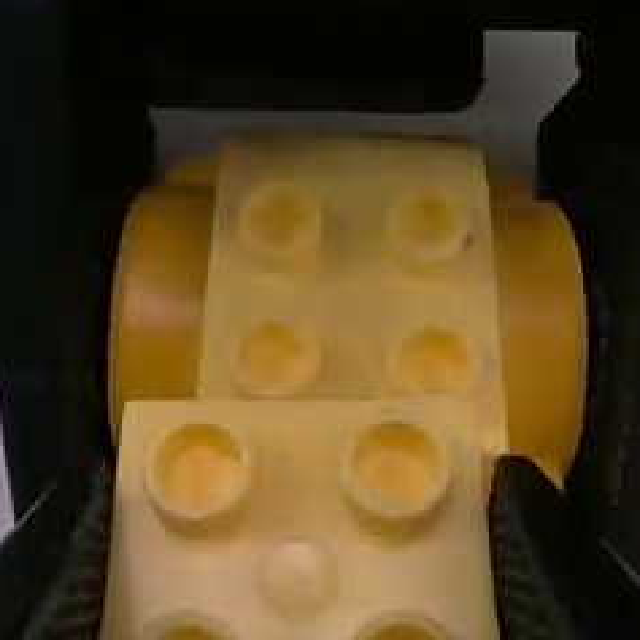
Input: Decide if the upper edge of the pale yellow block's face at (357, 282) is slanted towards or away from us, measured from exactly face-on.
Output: away
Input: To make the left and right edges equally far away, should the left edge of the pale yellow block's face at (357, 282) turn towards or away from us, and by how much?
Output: turn it 5 degrees away from us
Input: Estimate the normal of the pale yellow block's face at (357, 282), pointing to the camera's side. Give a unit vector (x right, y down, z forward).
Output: (0.04, -0.35, -0.94)
